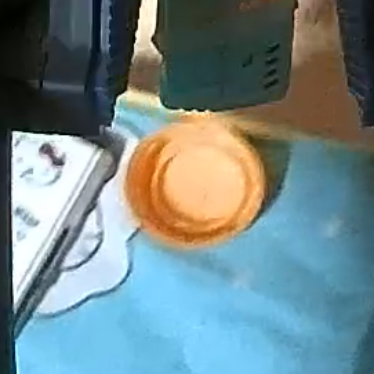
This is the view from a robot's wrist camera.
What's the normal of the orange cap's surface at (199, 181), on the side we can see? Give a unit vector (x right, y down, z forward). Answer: [-0.25, 0.10, -0.96]
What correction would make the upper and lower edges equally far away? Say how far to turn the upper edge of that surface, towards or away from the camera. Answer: Turn it away from the camera by 6 deg
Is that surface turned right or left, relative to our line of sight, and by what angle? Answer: Left by 14 deg
